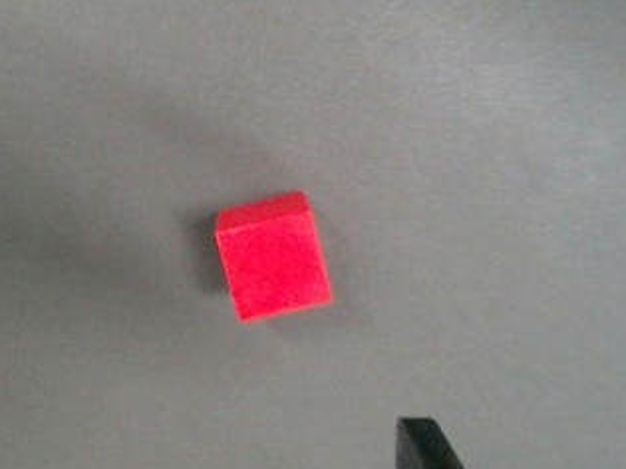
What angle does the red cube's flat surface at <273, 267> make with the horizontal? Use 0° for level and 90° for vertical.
2 degrees

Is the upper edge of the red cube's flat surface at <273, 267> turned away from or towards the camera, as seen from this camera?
Towards

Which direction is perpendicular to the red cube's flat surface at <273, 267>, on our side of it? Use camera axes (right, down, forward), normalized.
[0.13, 0.20, -0.97]

